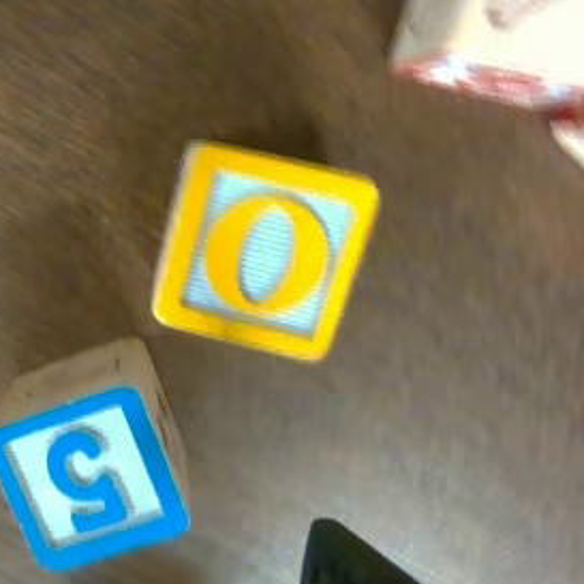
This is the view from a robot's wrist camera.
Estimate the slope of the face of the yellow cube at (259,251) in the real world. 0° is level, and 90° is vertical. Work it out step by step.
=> Normal (right, down, forward): x=0.18, y=0.20, z=-0.96
Up: x=0.18, y=0.21, z=-0.96
Result: 1 degree
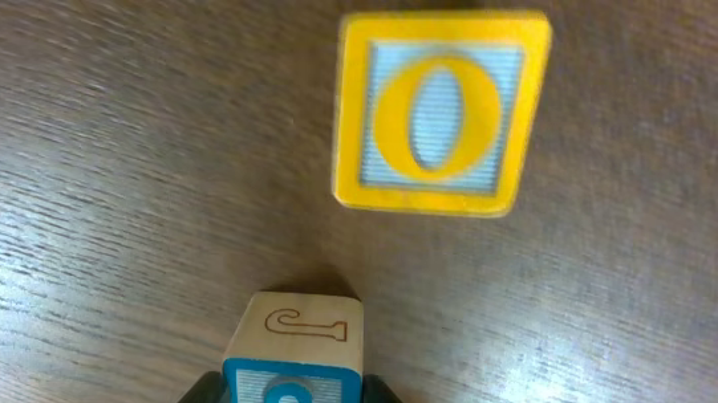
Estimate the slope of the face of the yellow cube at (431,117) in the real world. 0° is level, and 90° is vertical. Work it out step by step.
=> Normal (right, down, forward): x=-0.02, y=0.27, z=-0.96
Up: x=-0.01, y=0.27, z=-0.96
Result: 1 degree
